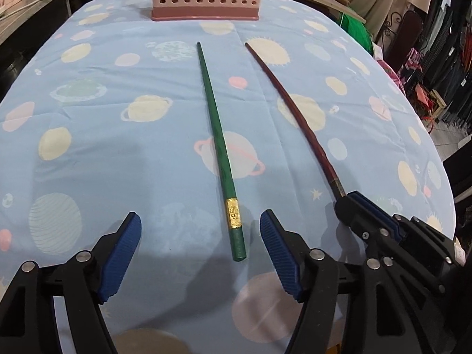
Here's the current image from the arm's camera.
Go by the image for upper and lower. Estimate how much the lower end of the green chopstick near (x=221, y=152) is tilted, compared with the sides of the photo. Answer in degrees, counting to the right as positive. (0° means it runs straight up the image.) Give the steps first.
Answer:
Ends: lower (x=240, y=261); upper (x=197, y=43)
Result: 11
